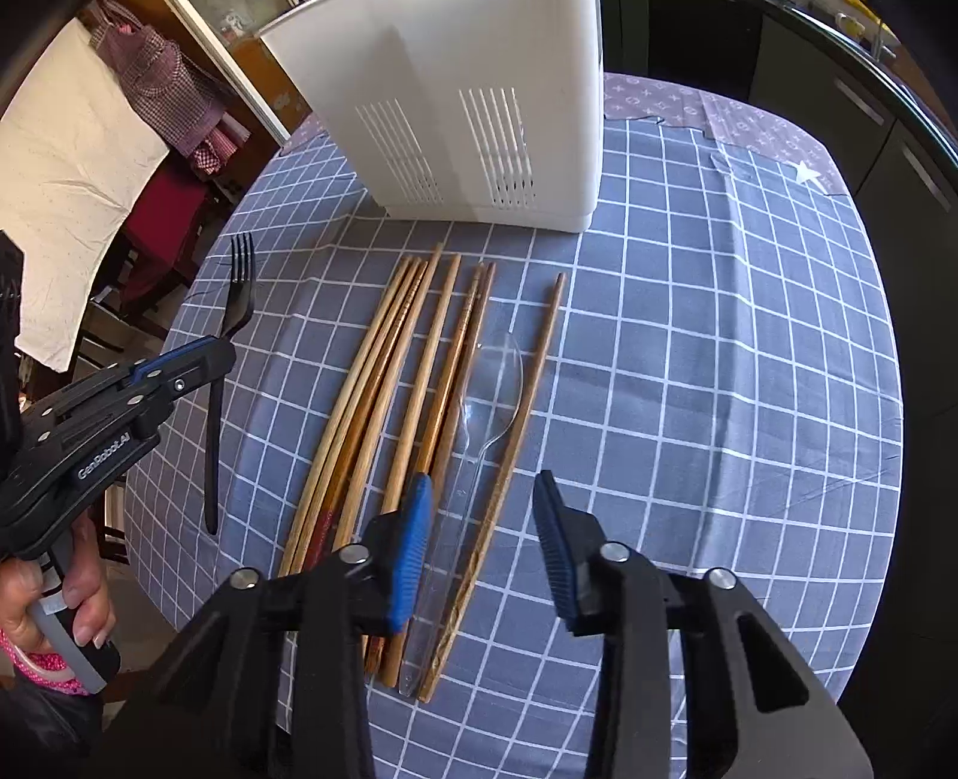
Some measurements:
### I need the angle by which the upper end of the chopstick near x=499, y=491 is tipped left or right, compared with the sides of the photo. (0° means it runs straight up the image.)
18 degrees right

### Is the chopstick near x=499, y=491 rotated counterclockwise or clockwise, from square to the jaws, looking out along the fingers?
clockwise

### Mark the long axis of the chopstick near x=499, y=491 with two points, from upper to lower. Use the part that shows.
x=563, y=273 and x=422, y=702

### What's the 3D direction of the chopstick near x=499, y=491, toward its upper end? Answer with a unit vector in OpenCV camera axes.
(0.31, -0.93, 0.20)

